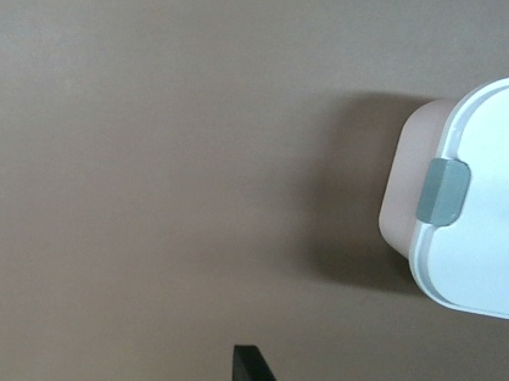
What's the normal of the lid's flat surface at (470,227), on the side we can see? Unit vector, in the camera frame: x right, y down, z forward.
x=0.28, y=0.16, z=-0.95
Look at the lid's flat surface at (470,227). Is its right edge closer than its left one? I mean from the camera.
No.
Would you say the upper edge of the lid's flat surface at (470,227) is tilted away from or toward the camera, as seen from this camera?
Toward.
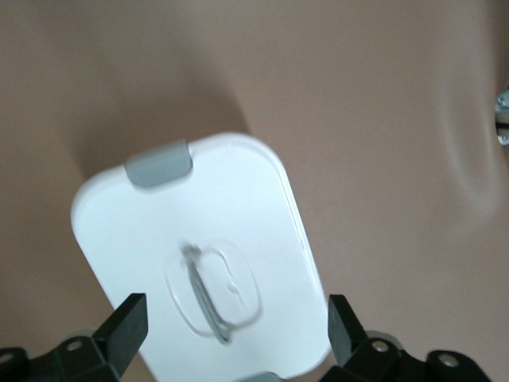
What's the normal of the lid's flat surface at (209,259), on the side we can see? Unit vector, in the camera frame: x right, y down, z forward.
x=0.09, y=0.32, z=-0.94
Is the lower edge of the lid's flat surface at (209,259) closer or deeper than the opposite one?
Deeper.
